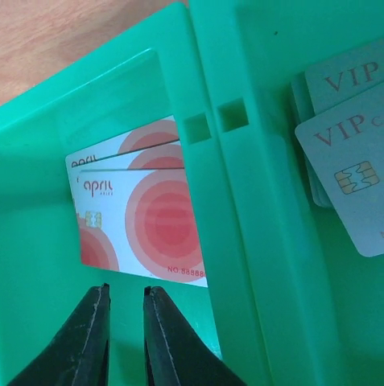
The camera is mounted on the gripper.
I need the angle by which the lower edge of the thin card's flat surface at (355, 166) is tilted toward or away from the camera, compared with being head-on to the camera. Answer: 0°.
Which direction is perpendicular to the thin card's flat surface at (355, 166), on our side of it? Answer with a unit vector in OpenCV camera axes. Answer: [-0.36, 0.06, -0.93]
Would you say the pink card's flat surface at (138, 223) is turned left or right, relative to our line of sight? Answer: Left.
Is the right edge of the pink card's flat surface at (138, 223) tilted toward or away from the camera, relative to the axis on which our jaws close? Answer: Toward the camera.
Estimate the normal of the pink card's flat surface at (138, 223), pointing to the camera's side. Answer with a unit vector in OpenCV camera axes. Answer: [-0.38, 0.05, -0.93]
